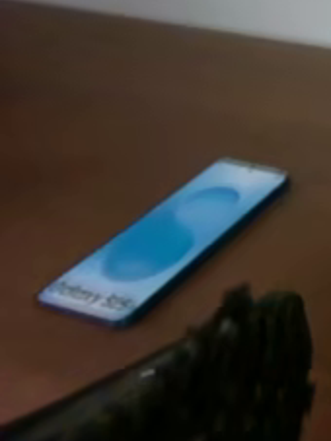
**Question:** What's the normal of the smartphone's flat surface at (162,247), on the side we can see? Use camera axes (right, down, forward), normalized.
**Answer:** (-0.32, -0.76, -0.57)

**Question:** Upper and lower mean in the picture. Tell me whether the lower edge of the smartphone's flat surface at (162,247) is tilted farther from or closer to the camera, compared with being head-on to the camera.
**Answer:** closer to the camera

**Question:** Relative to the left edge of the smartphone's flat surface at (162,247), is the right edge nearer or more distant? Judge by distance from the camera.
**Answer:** nearer

